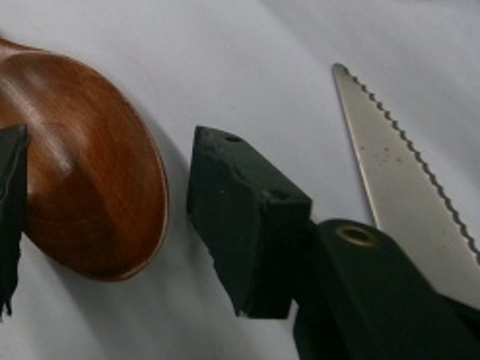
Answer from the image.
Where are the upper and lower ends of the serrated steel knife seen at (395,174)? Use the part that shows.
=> (334,64) and (473,309)
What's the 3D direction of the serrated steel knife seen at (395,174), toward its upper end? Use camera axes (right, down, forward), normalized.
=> [-0.32, -0.93, 0.20]
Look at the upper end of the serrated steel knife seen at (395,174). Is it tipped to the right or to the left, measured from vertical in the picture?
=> left
